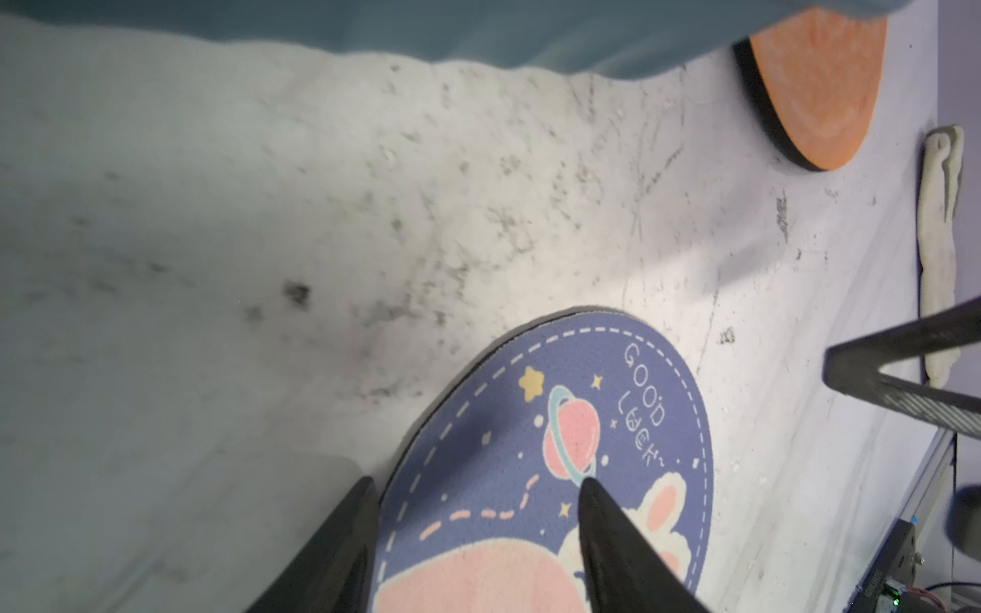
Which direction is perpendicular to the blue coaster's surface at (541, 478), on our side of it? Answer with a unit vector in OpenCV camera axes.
x=0.49, y=0.09, z=-0.87
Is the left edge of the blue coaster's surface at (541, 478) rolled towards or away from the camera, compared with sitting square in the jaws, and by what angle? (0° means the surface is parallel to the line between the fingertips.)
Towards the camera by 28°
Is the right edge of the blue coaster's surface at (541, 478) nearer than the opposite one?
No
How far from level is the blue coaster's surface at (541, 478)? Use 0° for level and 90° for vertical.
1°
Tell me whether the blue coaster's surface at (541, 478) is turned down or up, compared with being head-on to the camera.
Down
